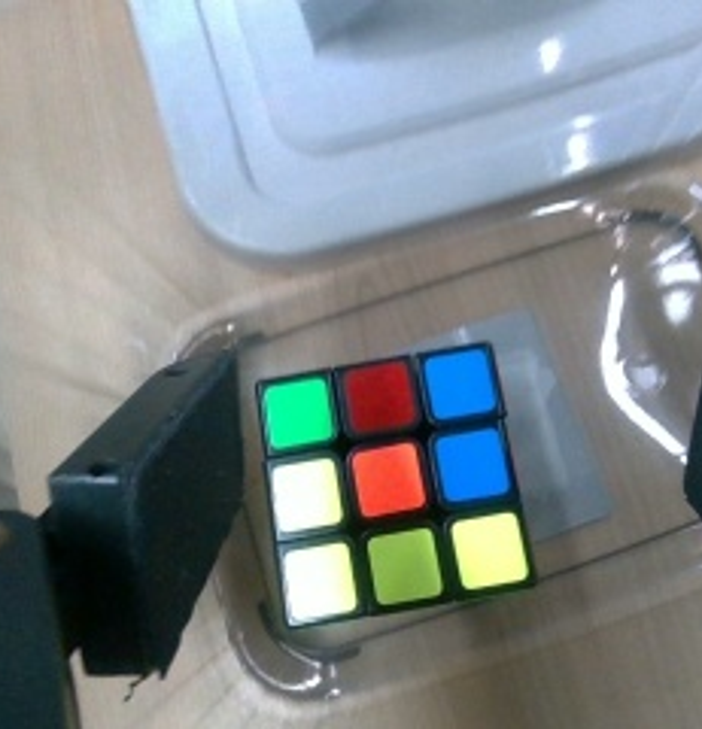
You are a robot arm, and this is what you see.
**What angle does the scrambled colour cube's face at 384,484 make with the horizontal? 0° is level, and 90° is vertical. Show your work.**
Normal (right, down, forward): [-0.16, -0.30, -0.94]
Up: [-0.09, -0.19, -0.98]
Result: 8°

